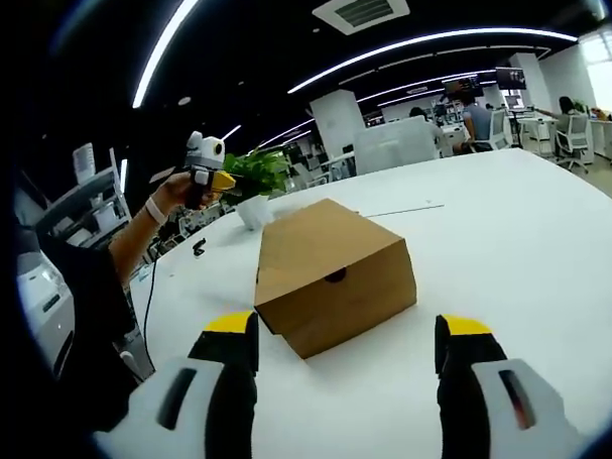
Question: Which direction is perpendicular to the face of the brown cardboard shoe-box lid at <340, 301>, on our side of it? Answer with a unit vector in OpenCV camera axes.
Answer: x=0.16, y=0.26, z=-0.95

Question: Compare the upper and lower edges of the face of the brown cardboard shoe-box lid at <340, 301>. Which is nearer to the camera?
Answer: The upper edge.

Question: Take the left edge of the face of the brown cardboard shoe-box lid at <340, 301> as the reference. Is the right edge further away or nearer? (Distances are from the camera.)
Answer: Further away.

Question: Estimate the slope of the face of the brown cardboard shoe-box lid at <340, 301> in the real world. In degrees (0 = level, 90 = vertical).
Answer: 89 degrees.

